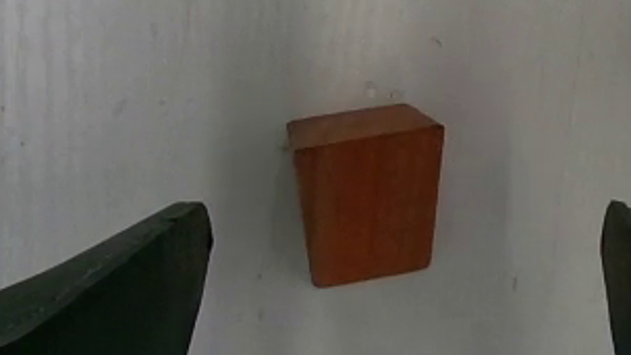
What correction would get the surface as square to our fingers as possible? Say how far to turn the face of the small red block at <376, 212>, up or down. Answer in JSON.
{"turn": "up", "degrees": 1}

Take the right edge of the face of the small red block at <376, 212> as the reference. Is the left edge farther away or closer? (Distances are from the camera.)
closer

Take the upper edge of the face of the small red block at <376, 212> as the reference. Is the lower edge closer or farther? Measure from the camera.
farther

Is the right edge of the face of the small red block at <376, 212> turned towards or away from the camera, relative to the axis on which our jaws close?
away

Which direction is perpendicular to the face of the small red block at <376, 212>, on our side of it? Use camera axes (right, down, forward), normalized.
x=0.15, y=0.79, z=-0.59

